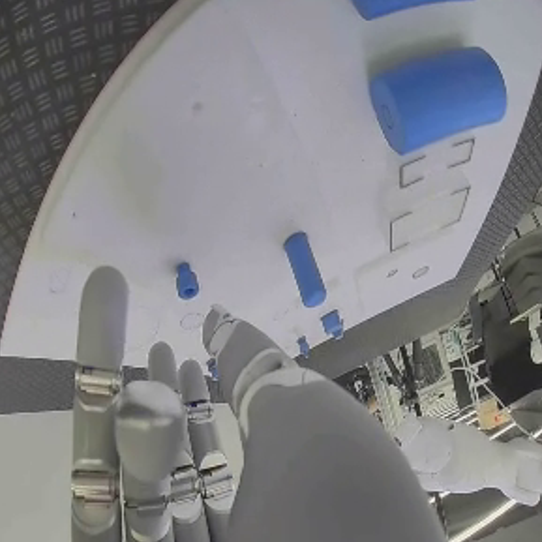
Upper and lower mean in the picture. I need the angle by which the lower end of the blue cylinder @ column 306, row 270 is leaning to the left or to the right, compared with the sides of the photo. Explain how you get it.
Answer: Ends: lower column 319, row 304; upper column 292, row 235
Result: 22 degrees to the right.
